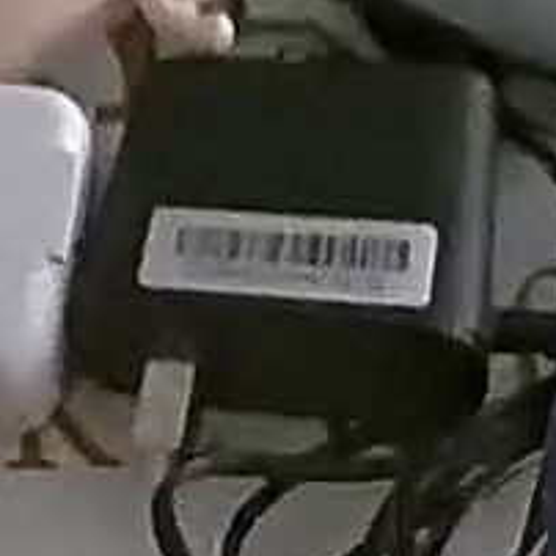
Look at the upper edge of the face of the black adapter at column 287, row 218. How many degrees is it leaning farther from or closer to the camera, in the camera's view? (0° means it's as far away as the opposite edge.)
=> 30° farther from the camera
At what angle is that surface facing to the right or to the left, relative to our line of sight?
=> 3° to the left
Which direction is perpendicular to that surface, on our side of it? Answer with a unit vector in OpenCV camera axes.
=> [-0.04, -0.48, -0.88]
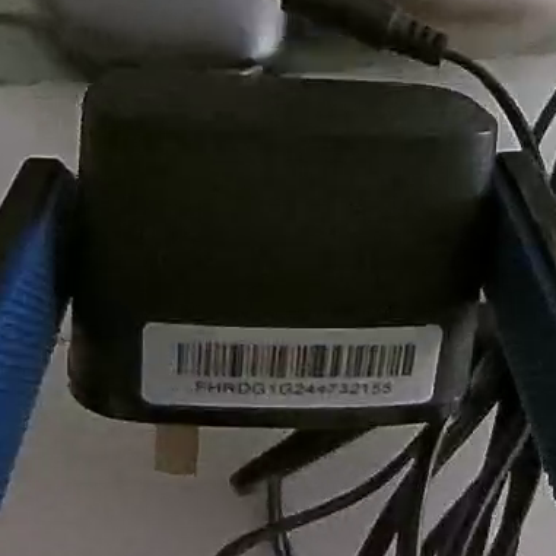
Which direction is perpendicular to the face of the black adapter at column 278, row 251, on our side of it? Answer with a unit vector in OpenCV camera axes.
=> [0.06, 0.17, -0.98]
